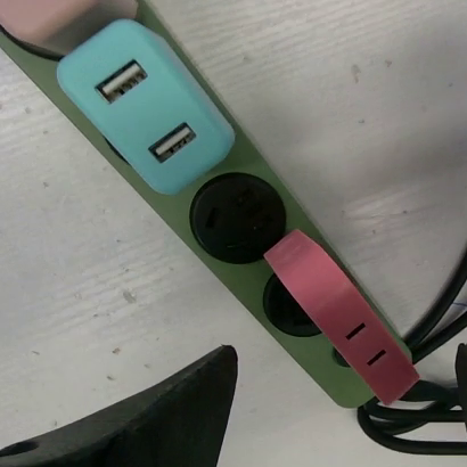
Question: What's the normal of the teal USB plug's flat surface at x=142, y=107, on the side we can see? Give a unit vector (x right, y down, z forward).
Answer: (0.00, 0.26, -0.96)

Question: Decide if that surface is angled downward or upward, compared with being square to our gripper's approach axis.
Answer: Up

